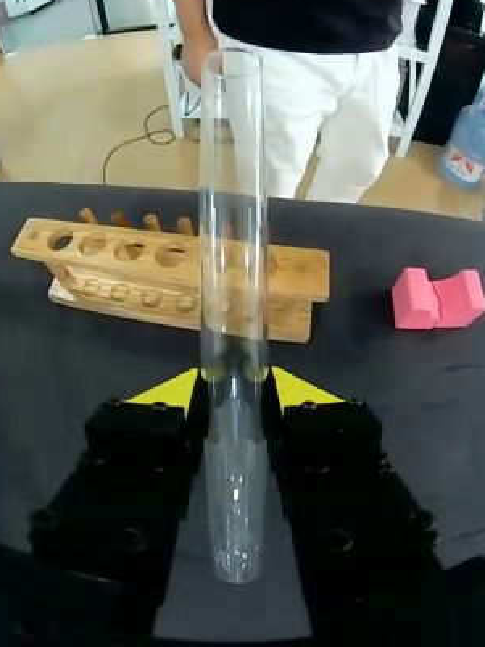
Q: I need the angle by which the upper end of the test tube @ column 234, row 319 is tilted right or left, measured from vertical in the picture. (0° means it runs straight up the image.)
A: 0 deg
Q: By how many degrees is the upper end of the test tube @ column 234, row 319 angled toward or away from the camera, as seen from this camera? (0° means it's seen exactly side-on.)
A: 4 deg toward the camera
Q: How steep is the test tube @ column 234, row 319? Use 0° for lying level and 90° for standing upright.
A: 26 deg
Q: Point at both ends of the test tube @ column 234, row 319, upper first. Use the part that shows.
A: column 235, row 49 and column 238, row 583
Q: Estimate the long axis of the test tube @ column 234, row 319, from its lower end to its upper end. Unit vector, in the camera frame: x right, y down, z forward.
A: [-0.01, -1.00, -0.05]
